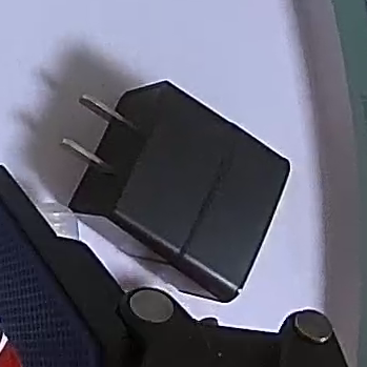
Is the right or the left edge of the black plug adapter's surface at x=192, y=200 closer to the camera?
the left edge
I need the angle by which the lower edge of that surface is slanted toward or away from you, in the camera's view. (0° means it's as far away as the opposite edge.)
away from me by 4 degrees
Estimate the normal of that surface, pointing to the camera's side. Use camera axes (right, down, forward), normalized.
(0.53, 0.03, -0.85)
